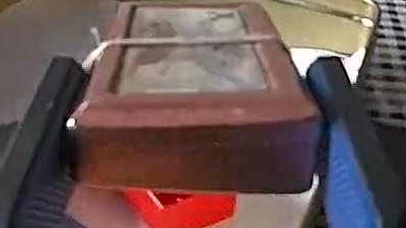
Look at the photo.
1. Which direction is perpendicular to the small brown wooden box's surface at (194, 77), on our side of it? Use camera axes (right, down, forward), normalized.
[-0.01, -0.86, -0.51]
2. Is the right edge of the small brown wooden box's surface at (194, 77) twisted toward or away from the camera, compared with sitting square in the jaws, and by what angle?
Toward by 1°
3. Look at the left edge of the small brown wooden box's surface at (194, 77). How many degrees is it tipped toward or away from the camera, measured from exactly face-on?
Away by 2°
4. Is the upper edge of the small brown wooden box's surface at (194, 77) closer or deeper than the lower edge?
Deeper
